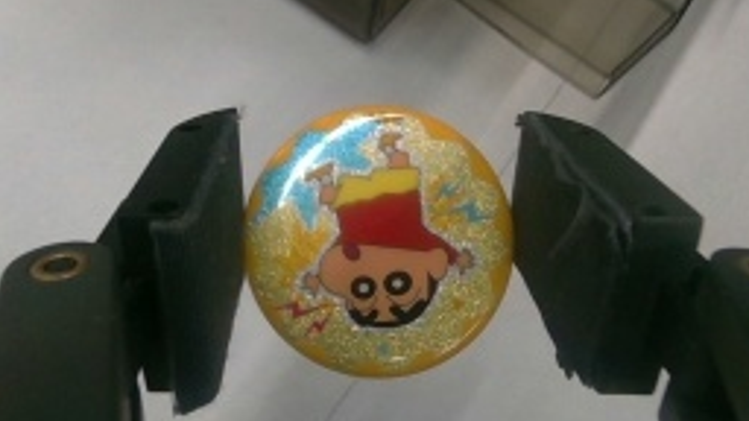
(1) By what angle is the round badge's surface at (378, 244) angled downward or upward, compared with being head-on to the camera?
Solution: 0 deg
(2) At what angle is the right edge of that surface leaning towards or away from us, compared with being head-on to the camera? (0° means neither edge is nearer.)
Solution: Away by 5 deg
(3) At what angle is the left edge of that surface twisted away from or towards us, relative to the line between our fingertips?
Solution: Towards by 1 deg
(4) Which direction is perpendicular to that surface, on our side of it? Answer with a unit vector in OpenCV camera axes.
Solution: [0.08, -0.05, -1.00]
